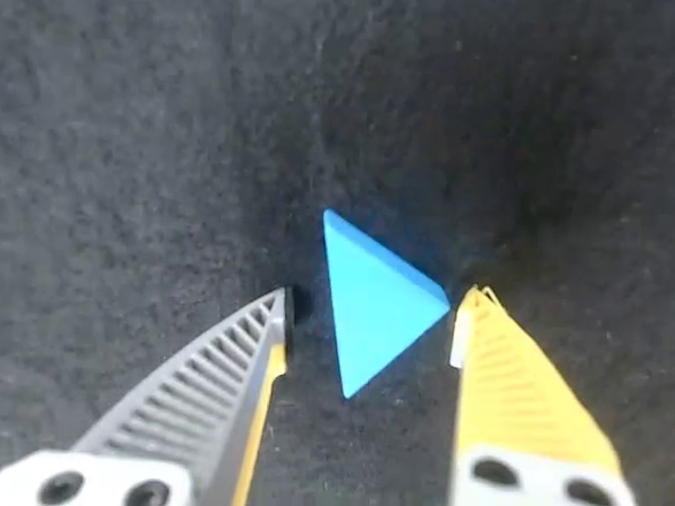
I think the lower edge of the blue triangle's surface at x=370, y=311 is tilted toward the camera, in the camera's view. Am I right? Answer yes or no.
no
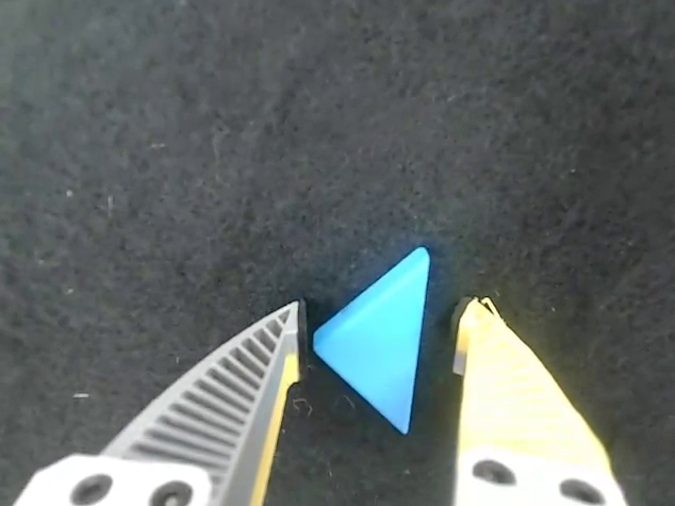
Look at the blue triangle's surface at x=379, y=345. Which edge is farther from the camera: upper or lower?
lower
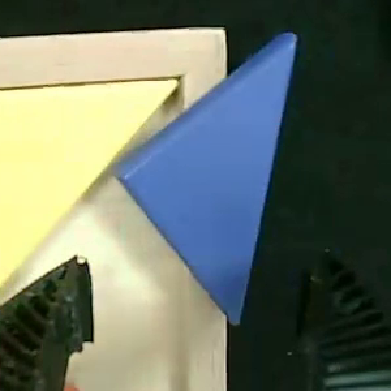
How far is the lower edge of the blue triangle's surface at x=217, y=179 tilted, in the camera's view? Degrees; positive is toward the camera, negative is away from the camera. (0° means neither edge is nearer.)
-16
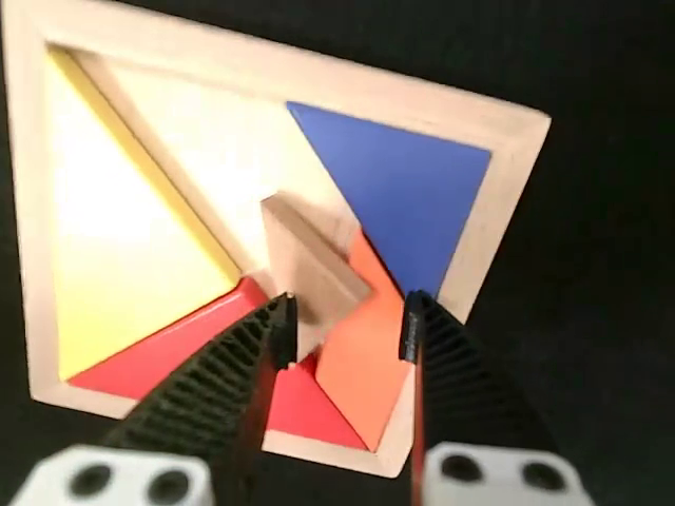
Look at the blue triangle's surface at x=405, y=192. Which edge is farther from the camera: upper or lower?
lower
